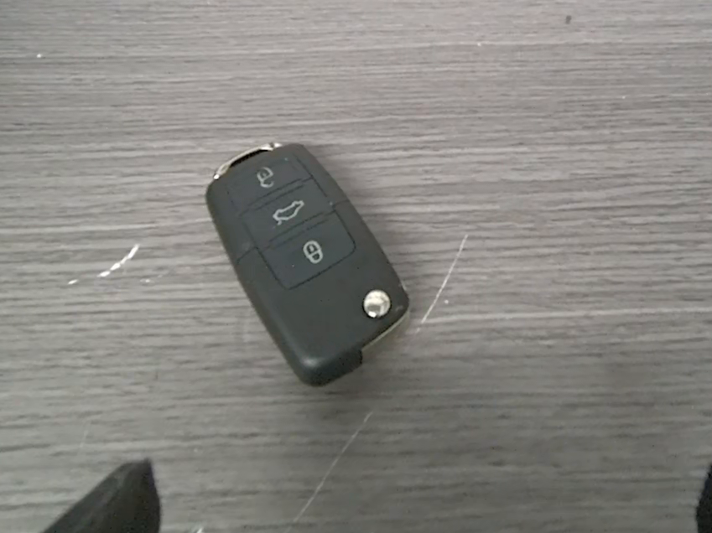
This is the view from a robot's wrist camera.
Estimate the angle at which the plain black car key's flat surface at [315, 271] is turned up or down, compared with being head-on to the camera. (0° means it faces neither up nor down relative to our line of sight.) Up by 25°.
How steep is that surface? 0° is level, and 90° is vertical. 1°.
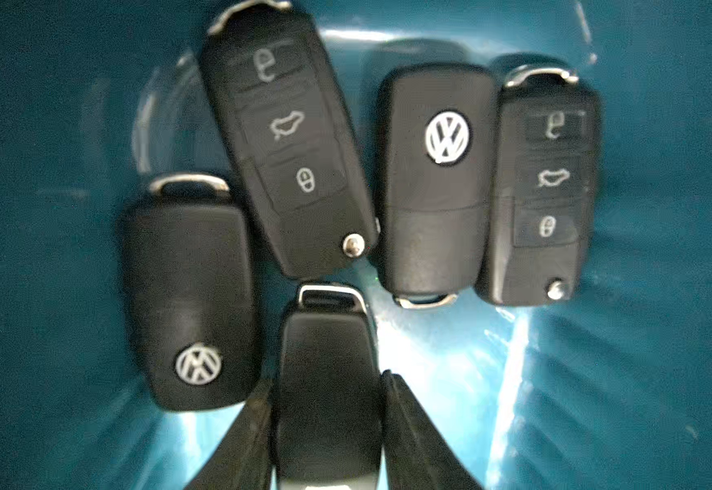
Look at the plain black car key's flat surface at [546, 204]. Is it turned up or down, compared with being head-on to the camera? Down.
